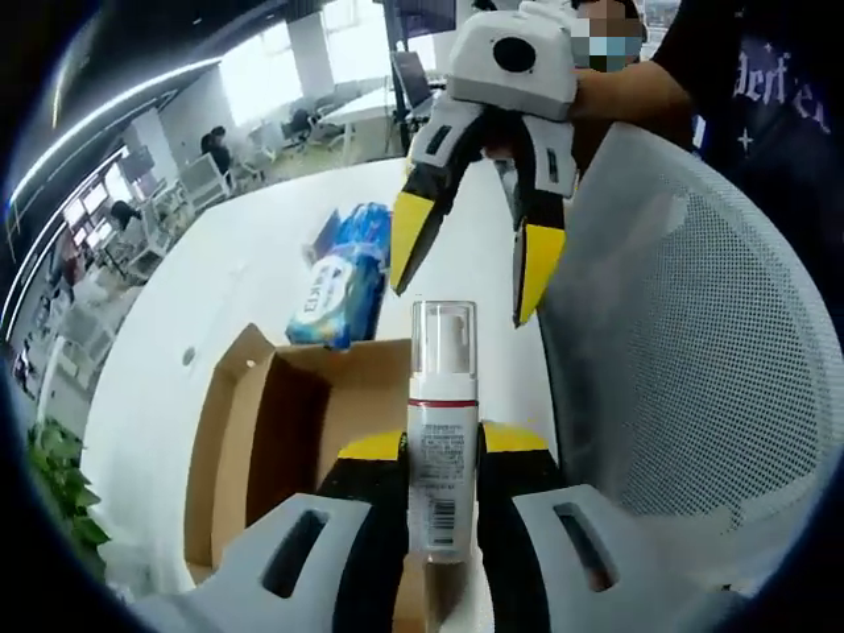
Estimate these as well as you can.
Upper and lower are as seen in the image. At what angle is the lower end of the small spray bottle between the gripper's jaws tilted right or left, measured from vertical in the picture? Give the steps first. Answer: Ends: lower (439, 562); upper (443, 301)
Result: Left by 1 degree
